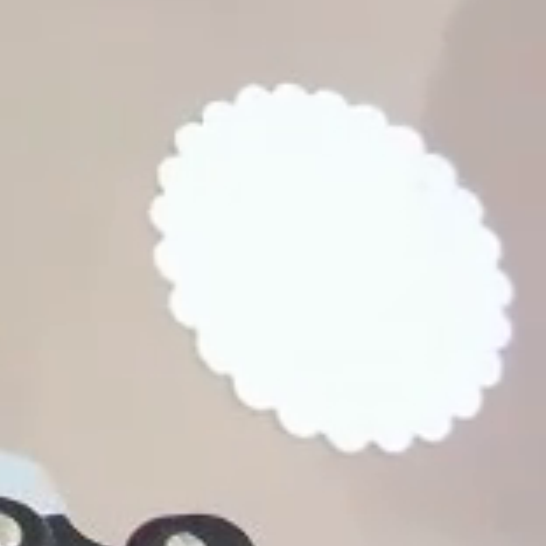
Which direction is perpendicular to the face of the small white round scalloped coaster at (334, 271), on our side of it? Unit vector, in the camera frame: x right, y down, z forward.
(0.40, -0.54, -0.74)
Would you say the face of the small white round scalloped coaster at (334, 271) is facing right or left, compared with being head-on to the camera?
Right
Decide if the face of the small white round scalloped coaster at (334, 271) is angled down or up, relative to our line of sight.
Up
